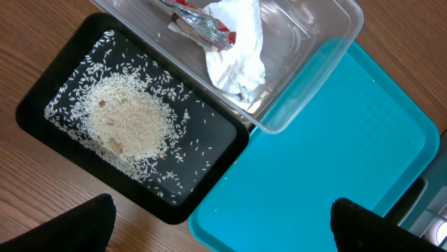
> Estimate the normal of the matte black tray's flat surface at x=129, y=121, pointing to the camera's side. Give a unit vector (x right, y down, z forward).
[0.14, 0.14, -0.98]
